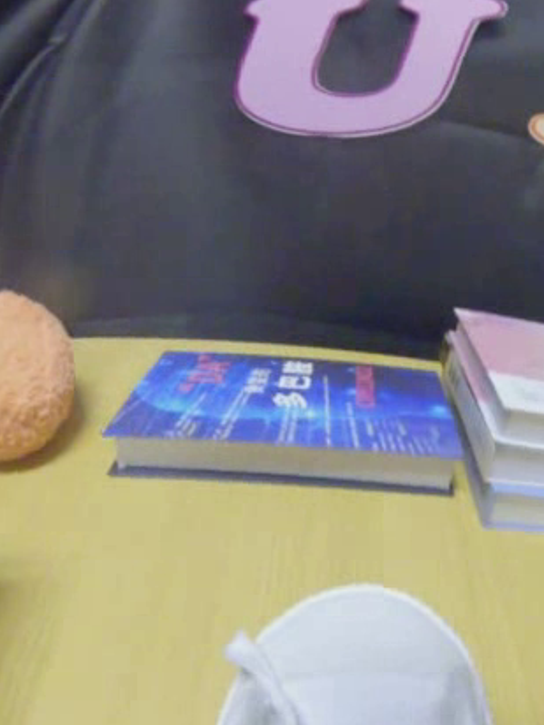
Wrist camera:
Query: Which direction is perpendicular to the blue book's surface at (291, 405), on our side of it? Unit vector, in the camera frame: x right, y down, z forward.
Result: x=0.04, y=-0.92, z=-0.40
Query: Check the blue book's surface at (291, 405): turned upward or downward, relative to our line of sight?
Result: Upward
